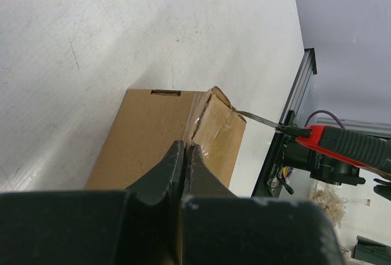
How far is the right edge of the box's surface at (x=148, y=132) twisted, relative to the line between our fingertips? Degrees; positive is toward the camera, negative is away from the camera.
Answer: 31
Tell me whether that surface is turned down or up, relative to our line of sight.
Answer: up
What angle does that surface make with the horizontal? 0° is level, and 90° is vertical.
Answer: 89 degrees
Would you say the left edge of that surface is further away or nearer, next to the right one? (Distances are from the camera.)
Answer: further away
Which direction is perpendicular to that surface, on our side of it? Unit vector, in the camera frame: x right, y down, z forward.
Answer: [-0.52, -0.34, -0.78]
